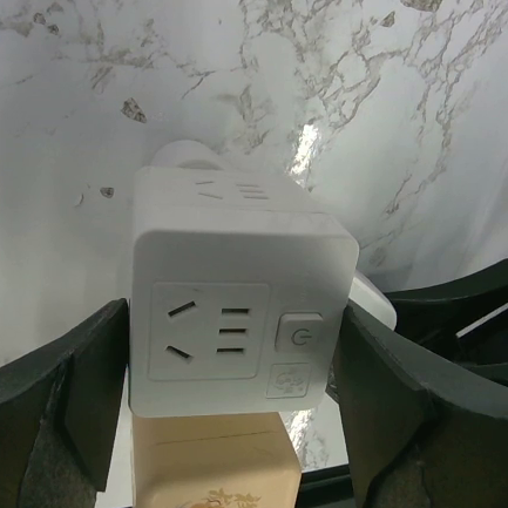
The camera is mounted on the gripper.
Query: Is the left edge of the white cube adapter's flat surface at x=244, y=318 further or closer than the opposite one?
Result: Closer
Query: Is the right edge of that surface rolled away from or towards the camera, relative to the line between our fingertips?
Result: Away from the camera
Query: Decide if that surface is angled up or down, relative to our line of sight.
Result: Down
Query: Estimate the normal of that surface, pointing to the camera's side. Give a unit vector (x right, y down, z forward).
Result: [0.23, 0.44, -0.87]
